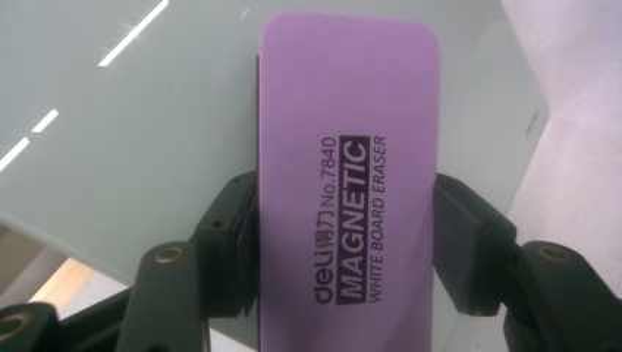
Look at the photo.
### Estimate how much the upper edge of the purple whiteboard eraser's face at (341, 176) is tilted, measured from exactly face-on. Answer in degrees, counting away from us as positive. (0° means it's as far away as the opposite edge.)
-1

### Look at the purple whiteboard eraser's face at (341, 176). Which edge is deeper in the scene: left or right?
right

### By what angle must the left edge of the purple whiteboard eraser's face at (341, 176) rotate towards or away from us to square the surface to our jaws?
turn it away from us by 8°

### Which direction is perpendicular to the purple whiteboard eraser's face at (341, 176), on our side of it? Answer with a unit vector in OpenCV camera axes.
x=0.14, y=0.01, z=-0.99

